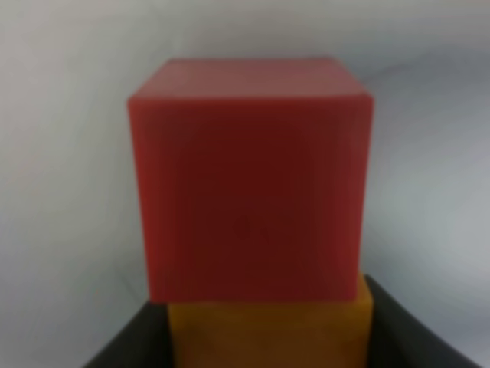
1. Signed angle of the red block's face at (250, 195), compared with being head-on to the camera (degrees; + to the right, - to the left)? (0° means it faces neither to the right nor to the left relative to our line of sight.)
2
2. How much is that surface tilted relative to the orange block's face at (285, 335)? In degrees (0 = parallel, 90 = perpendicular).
2 degrees
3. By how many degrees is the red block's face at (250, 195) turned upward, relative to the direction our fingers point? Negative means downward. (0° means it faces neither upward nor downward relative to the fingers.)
-1
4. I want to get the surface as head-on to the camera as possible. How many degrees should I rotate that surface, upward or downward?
Turn it 24 degrees up
